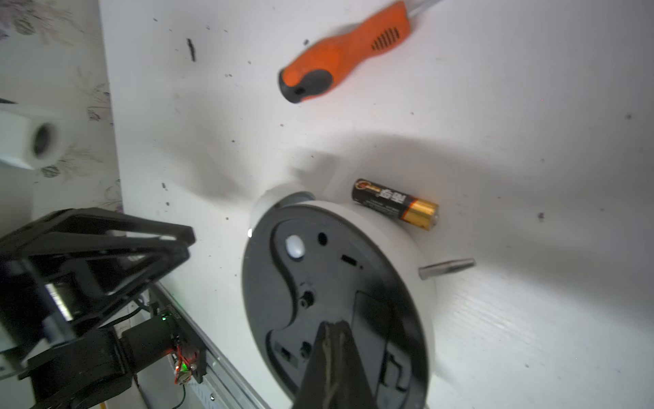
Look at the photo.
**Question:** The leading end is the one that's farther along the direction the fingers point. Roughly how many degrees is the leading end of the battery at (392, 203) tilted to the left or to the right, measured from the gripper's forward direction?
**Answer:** 50° to the left

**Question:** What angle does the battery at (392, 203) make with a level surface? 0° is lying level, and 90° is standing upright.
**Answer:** 3°

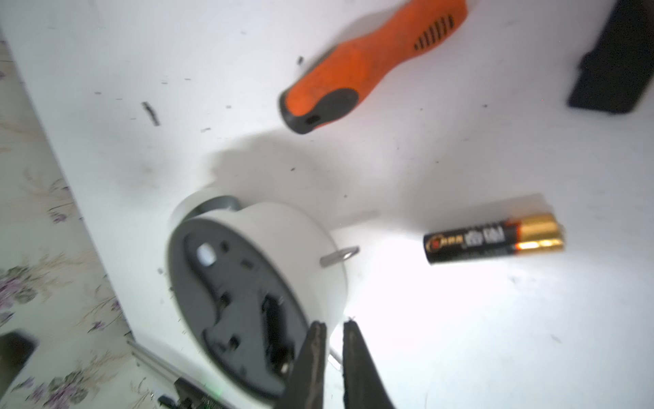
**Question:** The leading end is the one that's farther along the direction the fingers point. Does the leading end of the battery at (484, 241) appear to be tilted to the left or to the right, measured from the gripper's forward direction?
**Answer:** to the left

